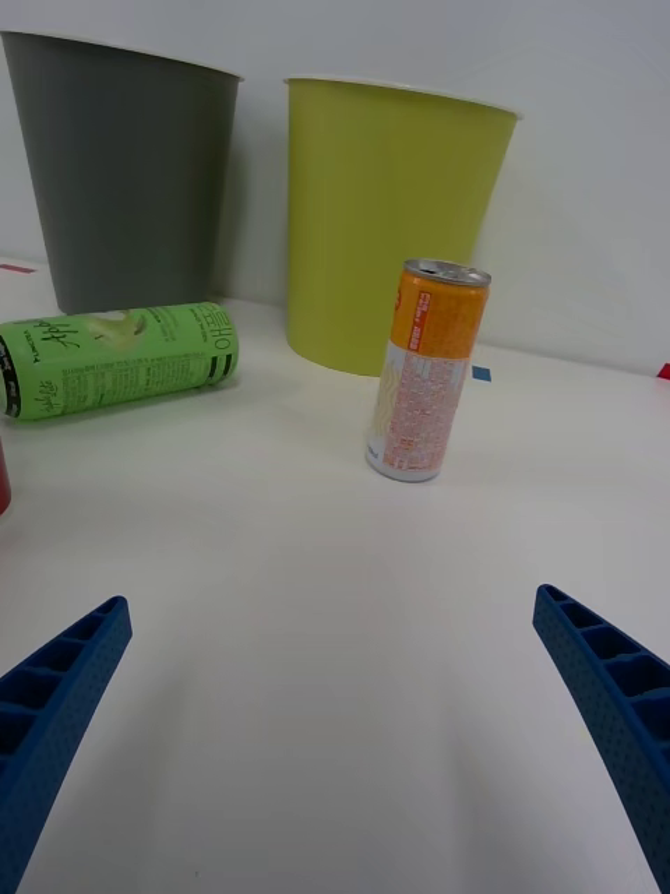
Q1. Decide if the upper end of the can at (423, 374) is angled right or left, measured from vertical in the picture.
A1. right

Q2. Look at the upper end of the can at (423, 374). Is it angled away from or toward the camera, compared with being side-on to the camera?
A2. toward the camera

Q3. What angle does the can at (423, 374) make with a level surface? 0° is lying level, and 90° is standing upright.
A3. 89°

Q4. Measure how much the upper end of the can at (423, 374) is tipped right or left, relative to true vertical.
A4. 0°

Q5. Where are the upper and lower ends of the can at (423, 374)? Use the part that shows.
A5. (449, 263) and (398, 480)

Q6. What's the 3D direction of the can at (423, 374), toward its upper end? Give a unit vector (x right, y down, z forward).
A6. [0.14, -0.85, -0.51]

